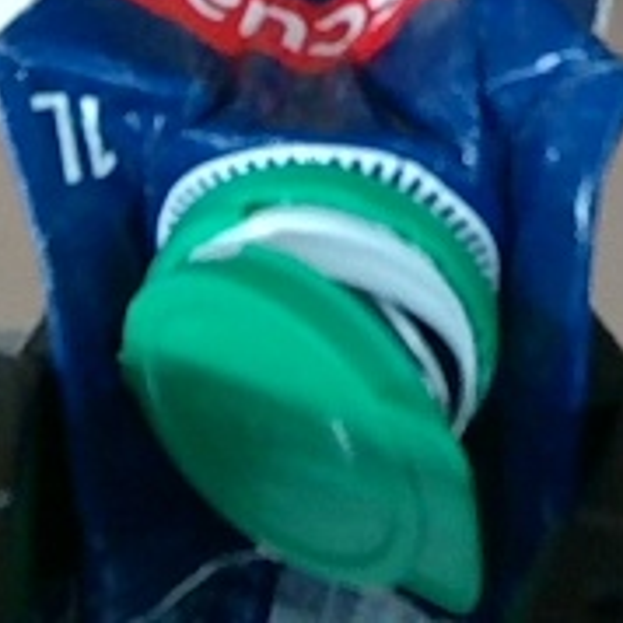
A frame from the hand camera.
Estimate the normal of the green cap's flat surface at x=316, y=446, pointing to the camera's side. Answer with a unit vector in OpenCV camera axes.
x=-0.38, y=0.59, z=-0.71
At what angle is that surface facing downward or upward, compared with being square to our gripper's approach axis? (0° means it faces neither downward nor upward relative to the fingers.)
11 degrees down.
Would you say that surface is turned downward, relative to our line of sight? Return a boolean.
True
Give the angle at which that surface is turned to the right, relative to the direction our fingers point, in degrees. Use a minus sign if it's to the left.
-19
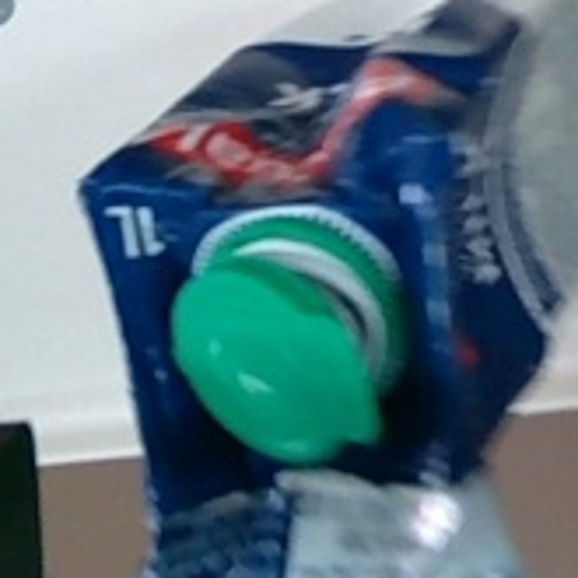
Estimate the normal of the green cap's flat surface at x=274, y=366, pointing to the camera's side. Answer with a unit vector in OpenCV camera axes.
x=-0.32, y=0.29, z=-0.90
